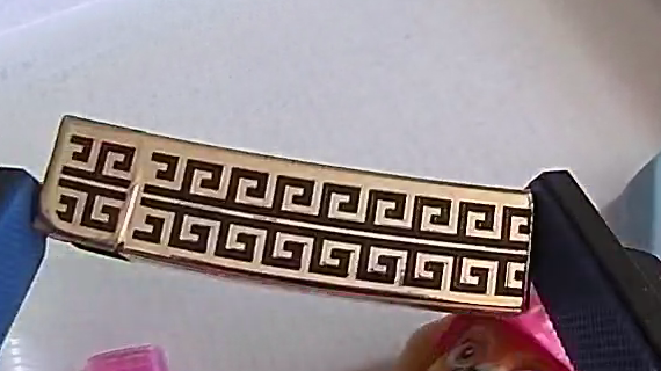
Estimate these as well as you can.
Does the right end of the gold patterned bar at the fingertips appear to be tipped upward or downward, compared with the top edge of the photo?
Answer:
Down
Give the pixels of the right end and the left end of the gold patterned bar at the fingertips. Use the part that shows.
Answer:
[531, 256] and [46, 171]
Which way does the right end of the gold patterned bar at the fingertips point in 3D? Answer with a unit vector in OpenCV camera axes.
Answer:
x=0.99, y=0.17, z=0.02
